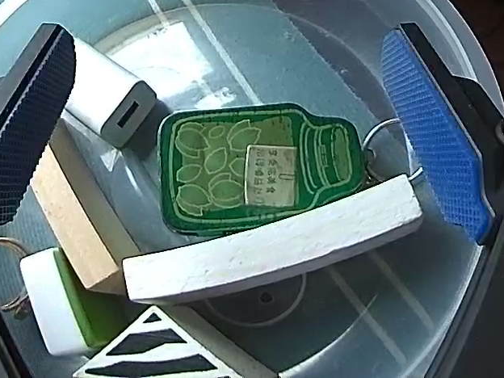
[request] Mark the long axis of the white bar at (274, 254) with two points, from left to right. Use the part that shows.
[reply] (125, 287) and (418, 200)
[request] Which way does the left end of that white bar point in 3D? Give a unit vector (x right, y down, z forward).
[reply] [-0.94, 0.31, 0.15]
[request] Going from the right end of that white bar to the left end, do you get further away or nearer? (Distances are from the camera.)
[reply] further away
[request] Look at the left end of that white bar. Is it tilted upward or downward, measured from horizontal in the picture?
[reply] down
